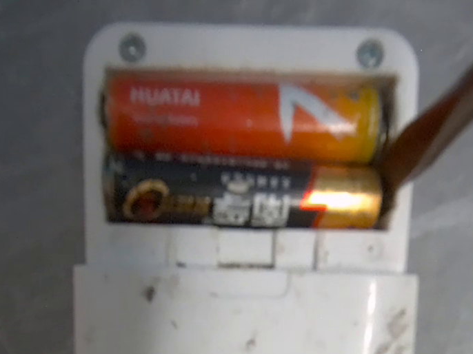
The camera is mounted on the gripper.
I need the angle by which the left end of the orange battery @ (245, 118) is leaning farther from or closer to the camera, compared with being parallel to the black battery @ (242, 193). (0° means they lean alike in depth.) closer to the camera by 1 degree
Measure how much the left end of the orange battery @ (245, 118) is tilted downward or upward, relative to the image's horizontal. upward by 3 degrees
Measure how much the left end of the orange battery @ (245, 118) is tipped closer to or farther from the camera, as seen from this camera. closer to the camera by 2 degrees
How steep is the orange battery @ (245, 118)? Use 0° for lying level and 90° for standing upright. 9 degrees
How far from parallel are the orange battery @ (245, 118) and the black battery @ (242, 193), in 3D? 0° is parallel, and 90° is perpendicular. 1 degree
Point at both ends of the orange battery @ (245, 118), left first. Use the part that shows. (102, 112) and (387, 125)
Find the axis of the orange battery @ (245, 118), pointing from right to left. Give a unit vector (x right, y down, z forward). [-1.00, -0.04, -0.02]
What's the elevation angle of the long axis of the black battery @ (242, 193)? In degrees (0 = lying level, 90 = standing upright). 8 degrees
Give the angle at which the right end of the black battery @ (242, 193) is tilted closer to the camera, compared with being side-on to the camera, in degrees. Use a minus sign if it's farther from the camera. -1
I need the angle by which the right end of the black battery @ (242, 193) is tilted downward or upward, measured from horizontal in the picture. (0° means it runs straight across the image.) downward by 2 degrees
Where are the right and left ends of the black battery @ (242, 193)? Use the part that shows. (382, 198) and (103, 189)
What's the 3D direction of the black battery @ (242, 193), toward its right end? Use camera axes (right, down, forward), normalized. [1.00, 0.03, 0.00]
